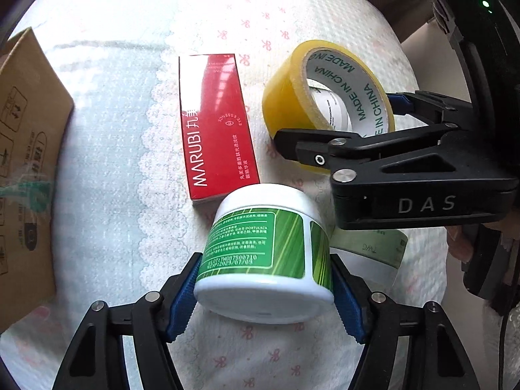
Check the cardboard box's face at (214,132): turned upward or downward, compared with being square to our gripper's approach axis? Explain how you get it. Normal (right, down, forward): [0.30, -0.11, -0.95]
Fingers: [0.02, -0.22, 0.97]
Result: upward
